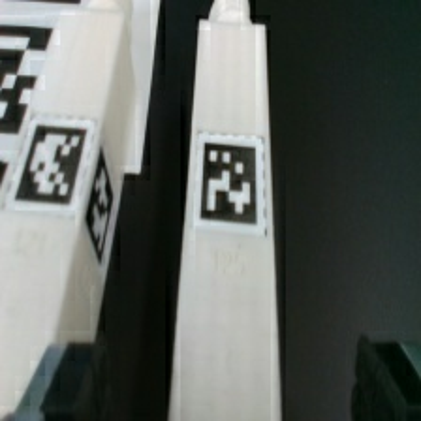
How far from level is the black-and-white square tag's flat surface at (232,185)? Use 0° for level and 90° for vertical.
1 degree
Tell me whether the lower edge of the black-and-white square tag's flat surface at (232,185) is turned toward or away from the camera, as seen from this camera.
toward the camera
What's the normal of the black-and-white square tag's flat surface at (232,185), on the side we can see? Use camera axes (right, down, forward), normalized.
[0.00, -0.57, -0.82]
